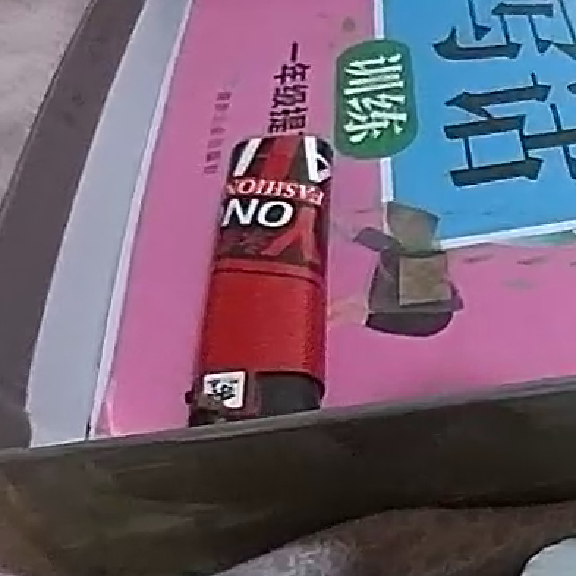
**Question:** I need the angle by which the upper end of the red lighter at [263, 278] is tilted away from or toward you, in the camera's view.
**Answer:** 45° away.

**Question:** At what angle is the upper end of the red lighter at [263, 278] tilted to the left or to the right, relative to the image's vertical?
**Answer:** 4° right.

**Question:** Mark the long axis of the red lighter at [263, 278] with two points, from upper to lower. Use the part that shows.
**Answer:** [278, 125] and [255, 431]

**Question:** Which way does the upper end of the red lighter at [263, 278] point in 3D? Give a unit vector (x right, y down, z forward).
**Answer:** [0.03, -0.74, 0.68]

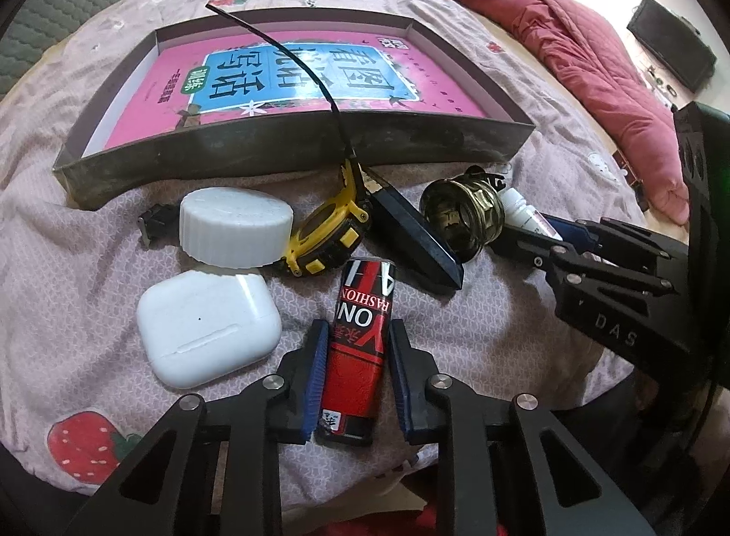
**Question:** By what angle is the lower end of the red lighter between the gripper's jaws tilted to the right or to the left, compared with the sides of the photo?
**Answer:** 8° left.

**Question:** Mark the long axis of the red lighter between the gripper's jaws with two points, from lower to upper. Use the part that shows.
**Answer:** [343, 443] and [368, 257]

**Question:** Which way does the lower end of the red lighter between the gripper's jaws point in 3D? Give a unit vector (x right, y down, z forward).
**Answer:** [-0.12, 0.92, -0.37]

